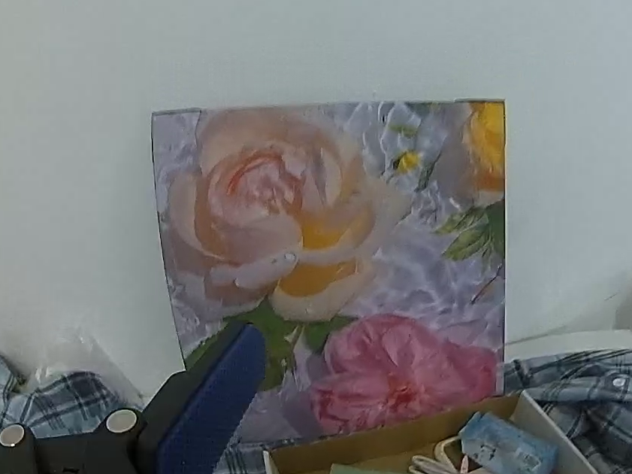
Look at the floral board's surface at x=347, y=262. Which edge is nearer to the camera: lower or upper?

Upper

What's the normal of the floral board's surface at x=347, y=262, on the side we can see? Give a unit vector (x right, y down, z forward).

x=0.04, y=0.20, z=-0.98

